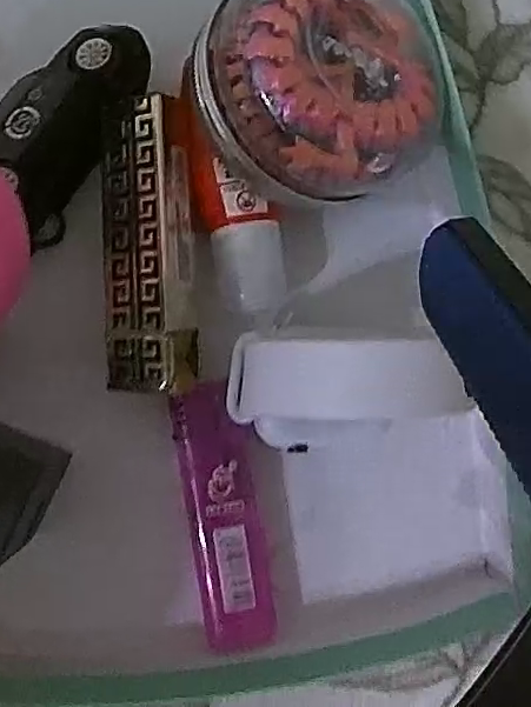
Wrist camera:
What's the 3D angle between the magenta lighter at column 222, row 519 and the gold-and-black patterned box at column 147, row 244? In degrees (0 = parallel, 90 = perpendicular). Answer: 11 degrees
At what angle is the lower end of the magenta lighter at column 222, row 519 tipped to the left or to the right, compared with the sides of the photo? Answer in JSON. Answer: {"direction": "right", "degrees": 12}
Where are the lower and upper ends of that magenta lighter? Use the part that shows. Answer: column 250, row 650 and column 192, row 384
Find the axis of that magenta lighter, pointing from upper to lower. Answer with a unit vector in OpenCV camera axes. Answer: [0.23, 0.97, 0.03]
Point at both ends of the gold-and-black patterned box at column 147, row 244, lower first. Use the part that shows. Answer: column 151, row 395 and column 142, row 93
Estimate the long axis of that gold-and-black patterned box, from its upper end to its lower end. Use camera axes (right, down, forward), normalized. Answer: [0.06, 0.99, 0.08]
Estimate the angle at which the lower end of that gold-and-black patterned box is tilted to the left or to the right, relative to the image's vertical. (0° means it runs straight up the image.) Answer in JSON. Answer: {"direction": "right", "degrees": 2}
